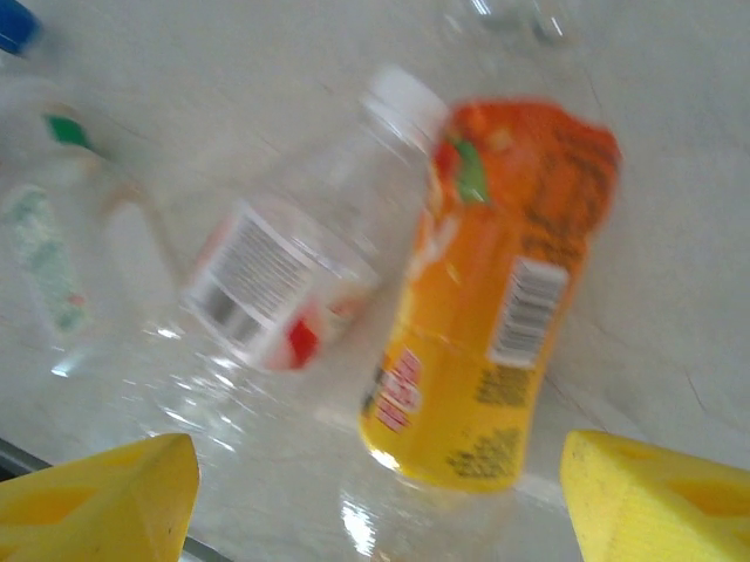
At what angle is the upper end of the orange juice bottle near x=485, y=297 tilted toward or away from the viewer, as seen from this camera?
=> 7° toward the viewer.
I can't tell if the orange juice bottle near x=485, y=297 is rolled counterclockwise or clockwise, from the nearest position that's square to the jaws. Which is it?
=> Clockwise.
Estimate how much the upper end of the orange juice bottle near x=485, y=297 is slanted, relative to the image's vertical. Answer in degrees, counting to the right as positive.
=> 16
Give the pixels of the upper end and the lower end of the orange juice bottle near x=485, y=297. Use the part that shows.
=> x=542, y=102 and x=429, y=485
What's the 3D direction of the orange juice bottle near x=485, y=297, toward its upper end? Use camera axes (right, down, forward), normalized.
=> x=0.25, y=-0.96, z=-0.13
